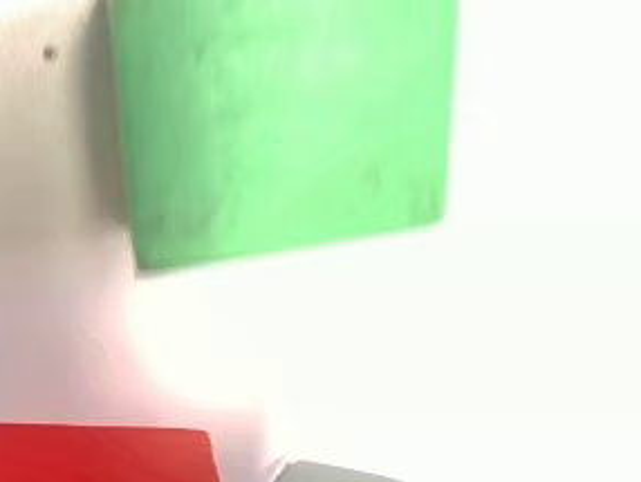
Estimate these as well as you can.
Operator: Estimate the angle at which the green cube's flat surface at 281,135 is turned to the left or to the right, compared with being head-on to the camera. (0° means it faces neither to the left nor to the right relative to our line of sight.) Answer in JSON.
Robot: {"direction": "right", "degrees": 10}
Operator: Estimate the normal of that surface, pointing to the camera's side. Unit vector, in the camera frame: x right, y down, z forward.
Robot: x=0.21, y=0.21, z=-0.96
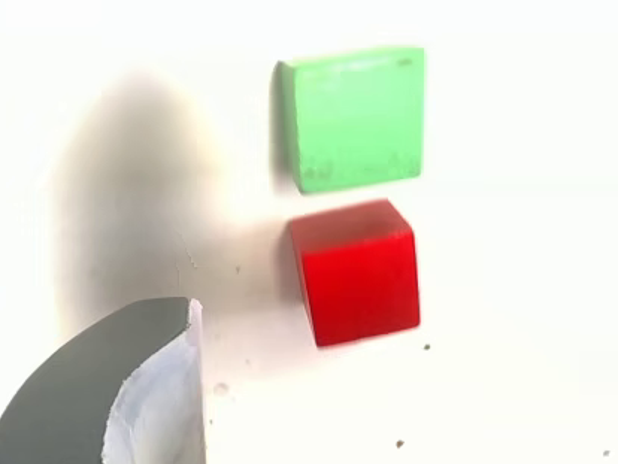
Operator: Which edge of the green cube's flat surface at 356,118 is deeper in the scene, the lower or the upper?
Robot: The lower edge.
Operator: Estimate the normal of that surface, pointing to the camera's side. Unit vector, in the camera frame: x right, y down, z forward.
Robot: x=0.14, y=0.33, z=-0.93
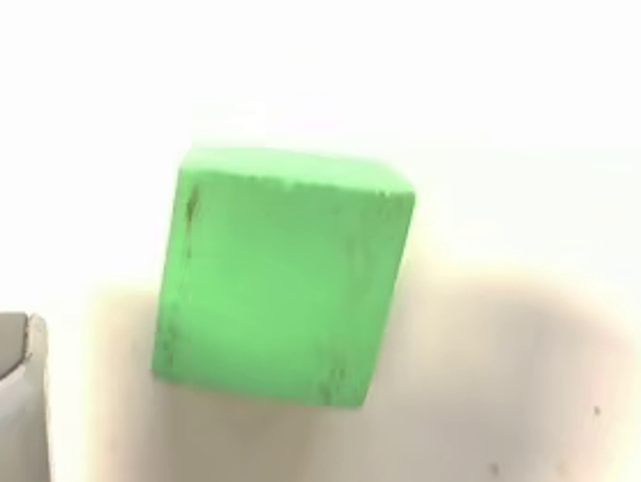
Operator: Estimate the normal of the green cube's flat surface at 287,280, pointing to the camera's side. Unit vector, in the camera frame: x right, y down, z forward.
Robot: x=0.08, y=0.22, z=-0.97
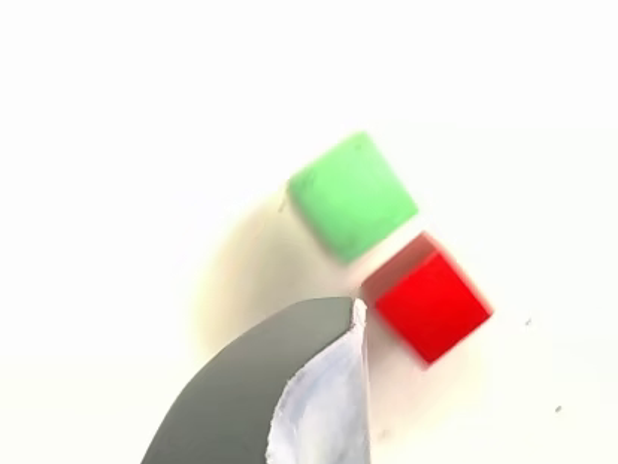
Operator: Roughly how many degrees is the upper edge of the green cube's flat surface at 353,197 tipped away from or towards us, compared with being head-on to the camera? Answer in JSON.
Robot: {"direction": "towards", "degrees": 8}
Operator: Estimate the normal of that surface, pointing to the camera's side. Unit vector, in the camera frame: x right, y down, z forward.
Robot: x=0.01, y=0.19, z=-0.98
